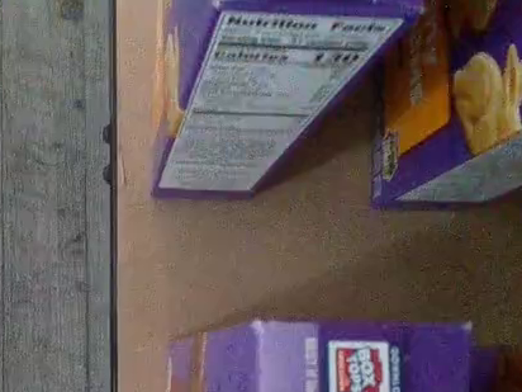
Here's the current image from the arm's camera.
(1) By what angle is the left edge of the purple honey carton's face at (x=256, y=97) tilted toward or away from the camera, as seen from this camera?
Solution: 0 degrees.
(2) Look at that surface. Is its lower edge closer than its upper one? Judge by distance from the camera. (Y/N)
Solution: N
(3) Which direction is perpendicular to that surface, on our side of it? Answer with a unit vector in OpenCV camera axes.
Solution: x=-0.01, y=0.98, z=-0.21
